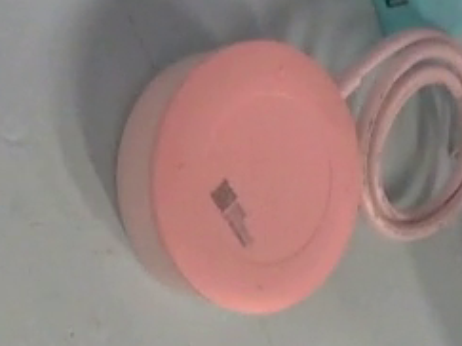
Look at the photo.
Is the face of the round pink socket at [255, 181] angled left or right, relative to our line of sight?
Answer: Right.
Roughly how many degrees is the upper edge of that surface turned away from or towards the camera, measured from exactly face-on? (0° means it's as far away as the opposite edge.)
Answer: 1 degree towards.
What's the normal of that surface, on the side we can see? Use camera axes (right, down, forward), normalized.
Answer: [0.63, 0.01, -0.78]
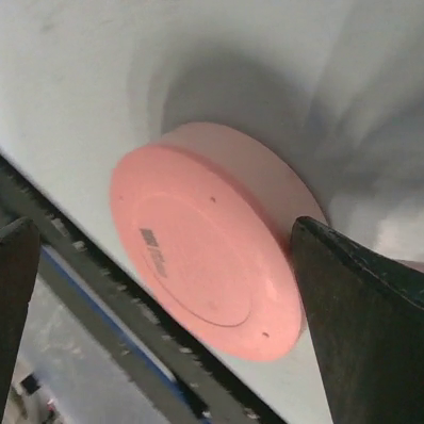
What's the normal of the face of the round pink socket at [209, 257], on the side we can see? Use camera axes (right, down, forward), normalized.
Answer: [-0.62, 0.49, -0.61]
